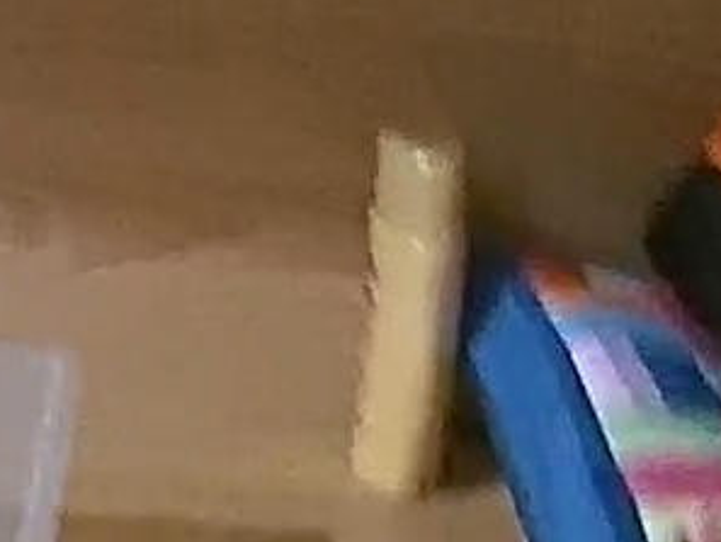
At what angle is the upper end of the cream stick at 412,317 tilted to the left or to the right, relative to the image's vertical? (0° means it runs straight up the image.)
4° right
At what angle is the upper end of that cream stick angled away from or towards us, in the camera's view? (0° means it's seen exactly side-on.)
23° towards
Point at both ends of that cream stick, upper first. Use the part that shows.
421,134 and 395,500
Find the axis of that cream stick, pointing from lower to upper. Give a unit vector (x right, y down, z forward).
x=0.07, y=-0.93, z=-0.37
